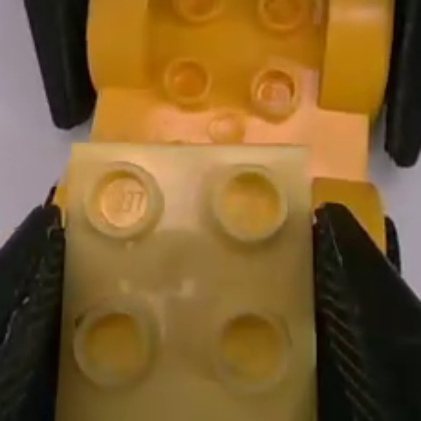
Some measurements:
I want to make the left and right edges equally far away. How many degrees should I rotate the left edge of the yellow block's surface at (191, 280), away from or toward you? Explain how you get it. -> Normal (right, down, forward): [-0.04, -0.07, -1.00]
Result: Turn it toward me by 4 deg.
